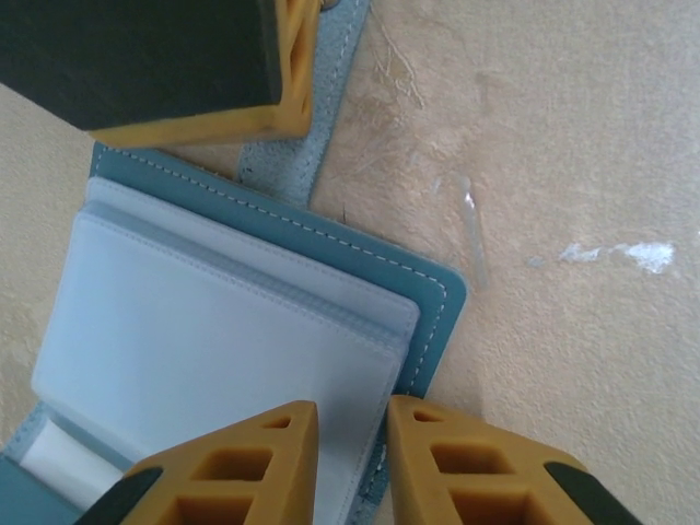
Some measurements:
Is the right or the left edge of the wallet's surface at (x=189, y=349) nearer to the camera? the right edge
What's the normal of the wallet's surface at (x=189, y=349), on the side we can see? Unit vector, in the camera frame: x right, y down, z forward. (-0.29, 0.05, -0.96)
